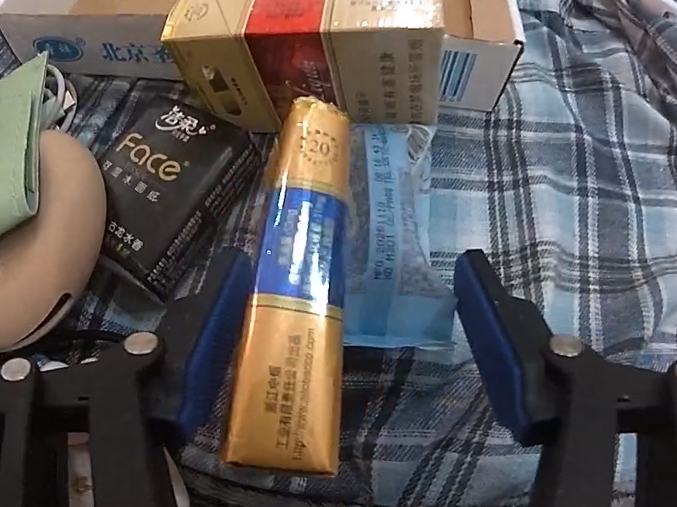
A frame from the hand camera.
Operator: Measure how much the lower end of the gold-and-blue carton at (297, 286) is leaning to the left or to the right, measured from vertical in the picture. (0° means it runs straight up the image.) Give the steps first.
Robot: Ends: lower (279, 471); upper (319, 99)
Result: to the left by 6 degrees
